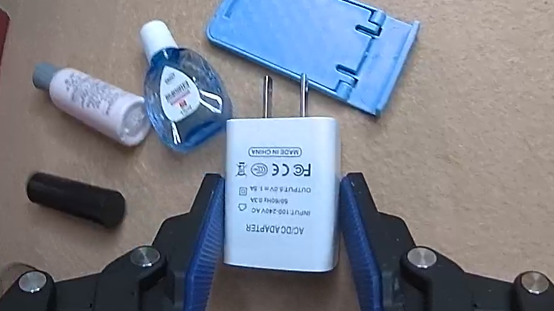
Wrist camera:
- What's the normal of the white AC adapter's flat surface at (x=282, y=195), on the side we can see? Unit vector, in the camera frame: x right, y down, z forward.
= [-0.22, -0.08, -0.97]
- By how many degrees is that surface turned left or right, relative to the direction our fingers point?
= 14 degrees left
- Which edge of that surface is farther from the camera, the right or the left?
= the left edge
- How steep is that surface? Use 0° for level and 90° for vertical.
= 3 degrees
